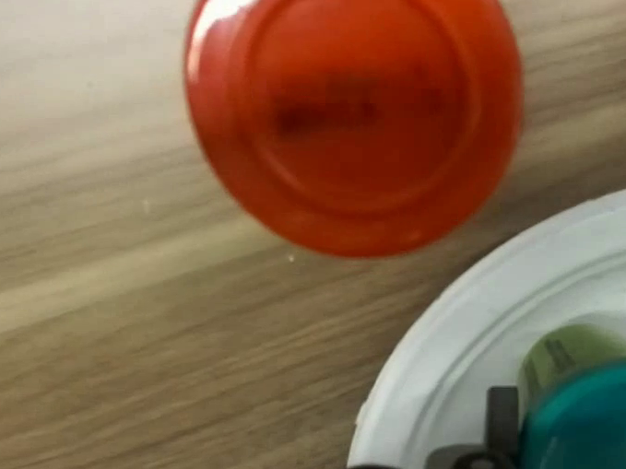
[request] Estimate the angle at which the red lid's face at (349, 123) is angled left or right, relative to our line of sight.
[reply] left by 5 degrees
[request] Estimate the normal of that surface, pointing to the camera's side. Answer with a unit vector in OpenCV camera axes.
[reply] x=-0.14, y=0.18, z=-0.97
